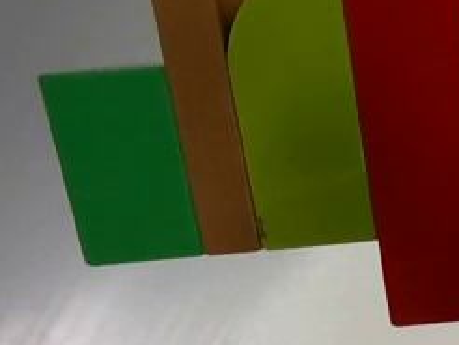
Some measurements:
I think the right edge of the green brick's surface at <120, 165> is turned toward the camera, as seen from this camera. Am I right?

Yes.

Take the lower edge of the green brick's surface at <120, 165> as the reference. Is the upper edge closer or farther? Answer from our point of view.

Closer.

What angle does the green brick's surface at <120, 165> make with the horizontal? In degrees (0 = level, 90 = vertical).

36 degrees.

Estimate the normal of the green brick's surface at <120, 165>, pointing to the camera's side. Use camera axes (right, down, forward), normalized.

x=-0.38, y=0.21, z=-0.90

